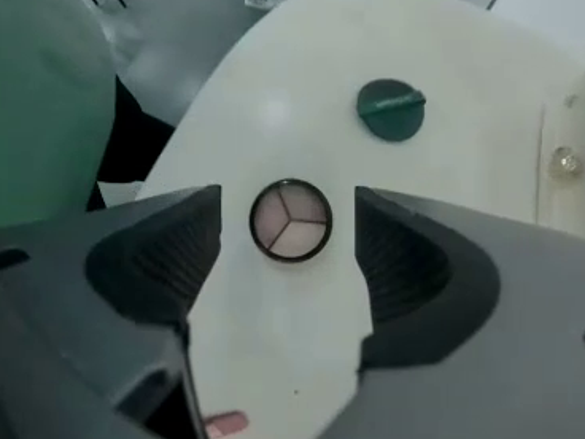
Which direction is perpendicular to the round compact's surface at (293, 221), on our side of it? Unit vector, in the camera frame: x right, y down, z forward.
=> [-0.04, 0.00, -1.00]
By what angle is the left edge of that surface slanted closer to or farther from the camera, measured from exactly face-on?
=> 2 deg farther
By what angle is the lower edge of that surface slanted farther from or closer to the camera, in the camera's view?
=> 0 deg
